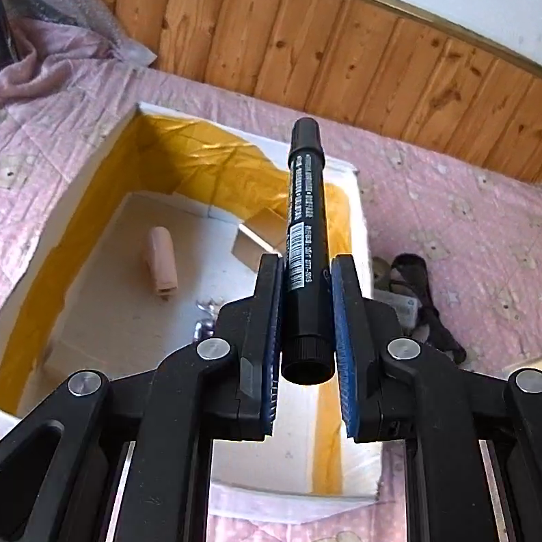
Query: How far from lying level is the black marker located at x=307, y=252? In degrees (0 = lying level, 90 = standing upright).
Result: 4°
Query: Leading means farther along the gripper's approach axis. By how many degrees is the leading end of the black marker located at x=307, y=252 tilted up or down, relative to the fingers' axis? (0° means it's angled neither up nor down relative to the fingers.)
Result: 16° up
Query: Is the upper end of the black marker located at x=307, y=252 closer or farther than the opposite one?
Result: Farther
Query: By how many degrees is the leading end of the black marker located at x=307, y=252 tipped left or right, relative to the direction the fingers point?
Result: 1° right
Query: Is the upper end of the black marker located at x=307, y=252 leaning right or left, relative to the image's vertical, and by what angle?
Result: 0°
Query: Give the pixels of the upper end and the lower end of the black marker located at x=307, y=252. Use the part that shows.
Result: x=306, y=117 and x=308, y=385
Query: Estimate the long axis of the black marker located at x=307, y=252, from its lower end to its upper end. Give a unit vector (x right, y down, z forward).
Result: x=0.06, y=-0.72, z=0.69
